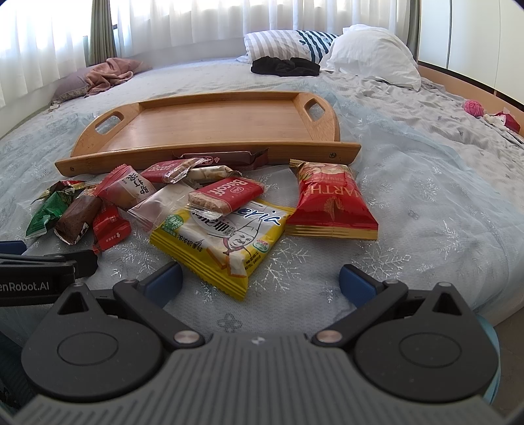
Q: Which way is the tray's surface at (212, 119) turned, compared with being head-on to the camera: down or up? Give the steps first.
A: Normal (right, down, forward): [0.00, -0.75, -0.66]
Result: Up
